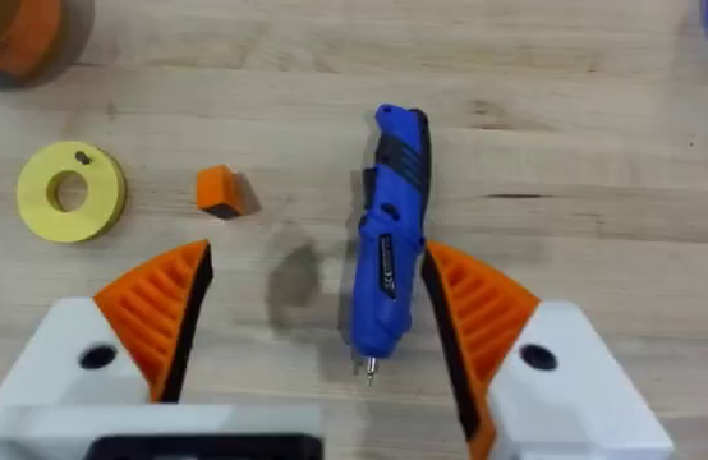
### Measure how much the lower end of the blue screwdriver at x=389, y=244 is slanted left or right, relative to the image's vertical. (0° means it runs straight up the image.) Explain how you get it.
Ends: lower x=368, y=383; upper x=410, y=106
Result: Left by 9 degrees.

